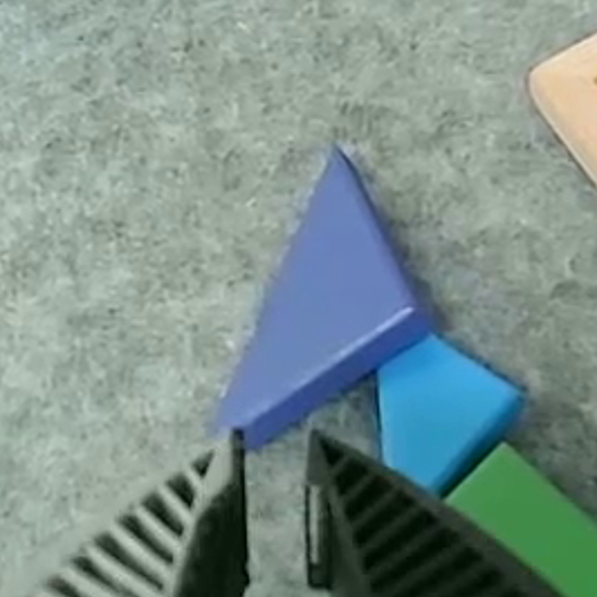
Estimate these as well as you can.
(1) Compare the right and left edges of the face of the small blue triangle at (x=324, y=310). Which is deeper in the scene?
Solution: Left.
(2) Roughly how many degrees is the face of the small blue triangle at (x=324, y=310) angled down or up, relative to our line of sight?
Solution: Up by 31 deg.
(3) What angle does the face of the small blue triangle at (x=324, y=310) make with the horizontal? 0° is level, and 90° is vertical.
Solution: 6 deg.
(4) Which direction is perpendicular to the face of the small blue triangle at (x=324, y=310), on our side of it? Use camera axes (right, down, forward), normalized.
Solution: [-0.36, -0.49, -0.79]
